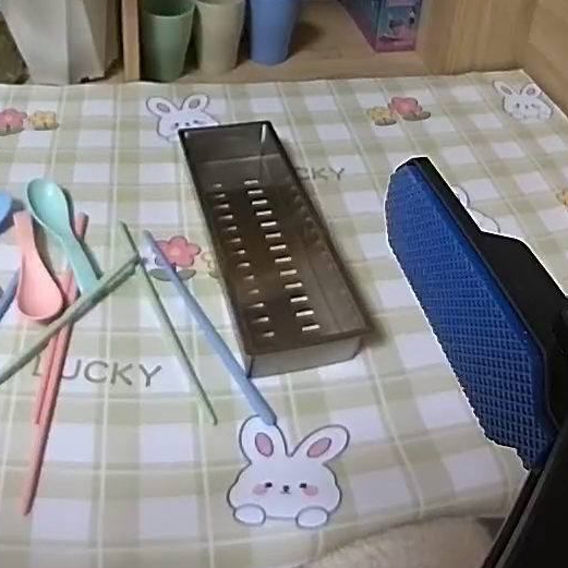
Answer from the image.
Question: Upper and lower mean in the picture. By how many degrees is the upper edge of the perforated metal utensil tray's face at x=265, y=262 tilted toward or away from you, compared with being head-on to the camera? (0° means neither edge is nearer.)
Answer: 45° away.

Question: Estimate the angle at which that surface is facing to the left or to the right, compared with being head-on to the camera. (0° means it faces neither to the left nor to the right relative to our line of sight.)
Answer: 7° right.

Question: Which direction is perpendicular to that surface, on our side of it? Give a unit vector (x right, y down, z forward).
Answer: (0.10, -0.68, -0.72)

